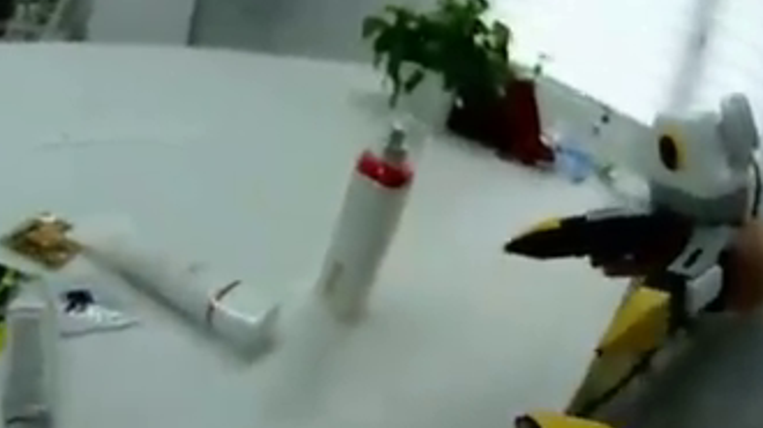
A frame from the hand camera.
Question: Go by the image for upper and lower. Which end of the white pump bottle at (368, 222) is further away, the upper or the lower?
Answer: The lower end.

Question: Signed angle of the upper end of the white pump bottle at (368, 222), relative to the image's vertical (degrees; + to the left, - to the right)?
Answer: -20

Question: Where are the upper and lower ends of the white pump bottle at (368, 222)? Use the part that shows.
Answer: (401, 127) and (331, 315)

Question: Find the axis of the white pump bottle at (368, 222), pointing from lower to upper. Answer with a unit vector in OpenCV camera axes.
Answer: (0.33, -0.87, -0.35)

